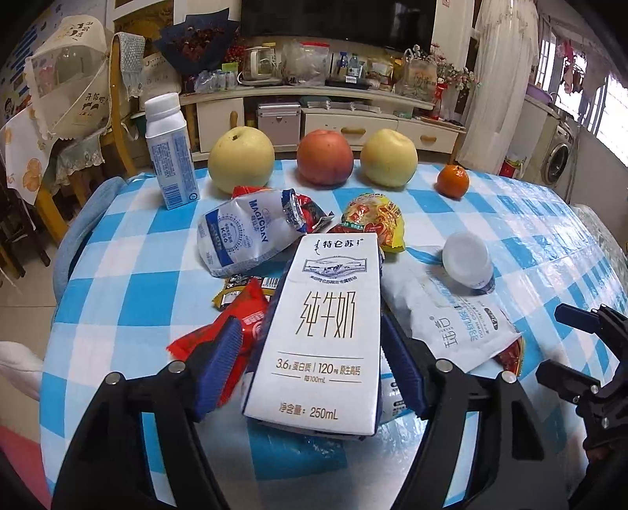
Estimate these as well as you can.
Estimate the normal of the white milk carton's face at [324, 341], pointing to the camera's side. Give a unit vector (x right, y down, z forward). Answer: x=-0.14, y=-0.76, z=-0.63
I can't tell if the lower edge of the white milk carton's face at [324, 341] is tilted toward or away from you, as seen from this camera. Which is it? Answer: Toward.
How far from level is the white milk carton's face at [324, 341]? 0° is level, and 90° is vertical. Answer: 14°.
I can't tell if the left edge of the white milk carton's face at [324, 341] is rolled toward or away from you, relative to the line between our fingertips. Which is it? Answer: Away.
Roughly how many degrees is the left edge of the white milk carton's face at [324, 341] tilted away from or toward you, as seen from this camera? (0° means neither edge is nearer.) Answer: 7° away.
